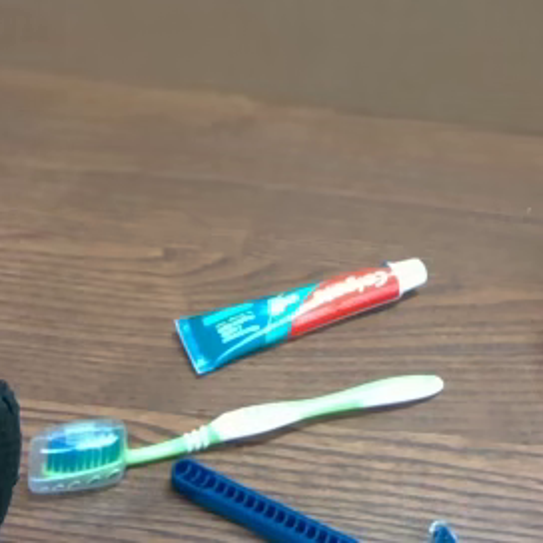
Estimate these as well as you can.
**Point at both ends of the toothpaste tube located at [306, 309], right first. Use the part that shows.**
[426, 270] and [182, 349]

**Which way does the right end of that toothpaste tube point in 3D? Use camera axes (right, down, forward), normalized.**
(0.91, -0.26, 0.33)

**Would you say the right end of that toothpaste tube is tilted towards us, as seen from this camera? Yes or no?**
No.

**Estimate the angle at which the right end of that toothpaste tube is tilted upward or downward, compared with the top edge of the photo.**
18 deg up.

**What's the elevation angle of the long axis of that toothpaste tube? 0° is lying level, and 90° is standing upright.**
4 deg.

